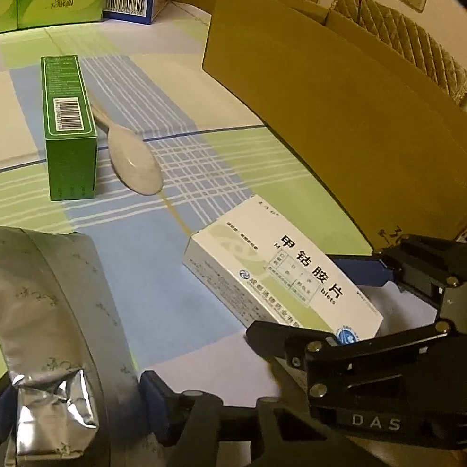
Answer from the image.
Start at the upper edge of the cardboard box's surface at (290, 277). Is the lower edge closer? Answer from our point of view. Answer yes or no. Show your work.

Normal (right, down, forward): (0.31, -0.63, -0.71)
Result: yes

